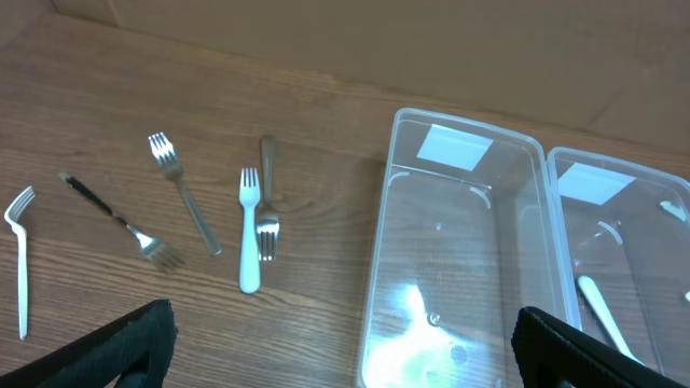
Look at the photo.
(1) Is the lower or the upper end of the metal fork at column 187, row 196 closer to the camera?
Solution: lower
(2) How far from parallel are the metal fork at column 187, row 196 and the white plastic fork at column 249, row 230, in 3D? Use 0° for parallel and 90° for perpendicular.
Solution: 26°
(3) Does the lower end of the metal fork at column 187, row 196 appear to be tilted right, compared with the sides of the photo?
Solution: yes
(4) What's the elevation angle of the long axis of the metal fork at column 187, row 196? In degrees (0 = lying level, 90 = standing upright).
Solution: 2°
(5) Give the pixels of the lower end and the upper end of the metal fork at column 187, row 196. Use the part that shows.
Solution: column 218, row 254 and column 154, row 134
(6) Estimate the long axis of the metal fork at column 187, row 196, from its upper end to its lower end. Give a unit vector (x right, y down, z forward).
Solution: (0.56, 0.75, -0.35)
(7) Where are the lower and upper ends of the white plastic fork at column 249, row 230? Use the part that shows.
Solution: column 250, row 293 and column 249, row 168
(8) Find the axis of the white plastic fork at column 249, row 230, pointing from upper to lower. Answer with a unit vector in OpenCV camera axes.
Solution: (0.15, 0.84, -0.53)
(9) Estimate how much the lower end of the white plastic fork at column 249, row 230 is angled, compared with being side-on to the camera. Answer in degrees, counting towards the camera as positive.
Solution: 28
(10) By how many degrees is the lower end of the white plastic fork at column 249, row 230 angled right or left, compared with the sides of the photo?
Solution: 0°
